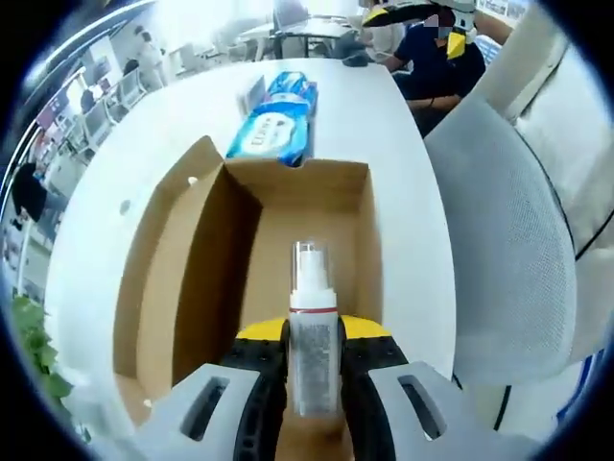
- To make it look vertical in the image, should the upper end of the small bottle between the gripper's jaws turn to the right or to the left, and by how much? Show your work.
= Ends: upper 313,241; lower 312,416
Result: 0°.
